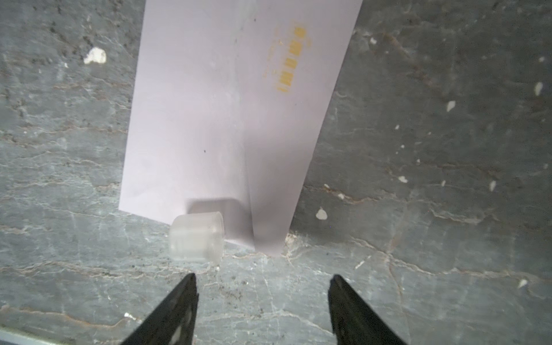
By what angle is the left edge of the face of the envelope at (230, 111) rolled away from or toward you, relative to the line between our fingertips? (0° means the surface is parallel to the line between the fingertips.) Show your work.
Normal (right, down, forward): [0.06, 0.21, -0.97]
Line between the fingertips: [1.00, 0.00, 0.07]
Result: Away by 1°
